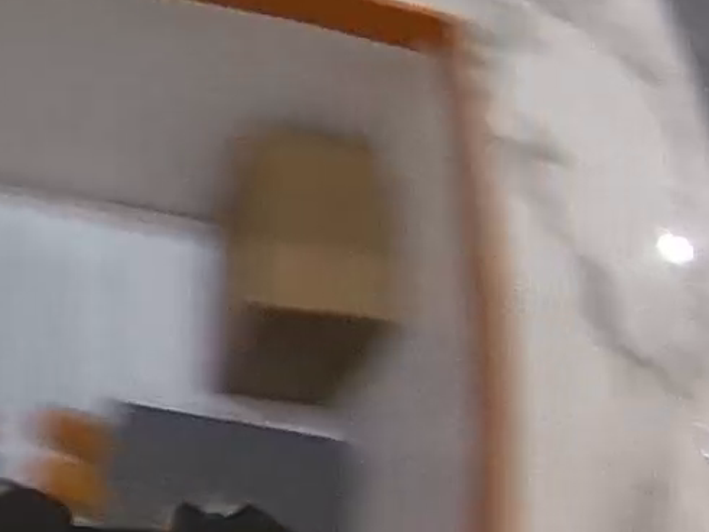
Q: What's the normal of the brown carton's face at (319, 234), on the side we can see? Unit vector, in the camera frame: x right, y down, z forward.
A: (0.32, -0.49, -0.81)
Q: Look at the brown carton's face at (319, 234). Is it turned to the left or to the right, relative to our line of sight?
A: right
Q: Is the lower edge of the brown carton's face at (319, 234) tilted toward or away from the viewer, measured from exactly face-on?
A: toward
